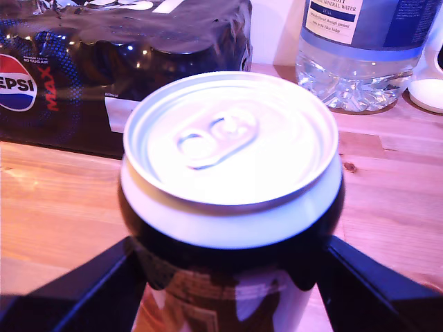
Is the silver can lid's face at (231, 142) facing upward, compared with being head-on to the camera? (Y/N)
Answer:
Y
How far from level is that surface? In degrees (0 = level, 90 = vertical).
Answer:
7°
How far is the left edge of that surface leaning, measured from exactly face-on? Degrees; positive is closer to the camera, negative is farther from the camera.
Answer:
-1
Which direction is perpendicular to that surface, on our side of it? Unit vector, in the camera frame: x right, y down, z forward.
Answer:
(-0.04, -0.68, -0.73)
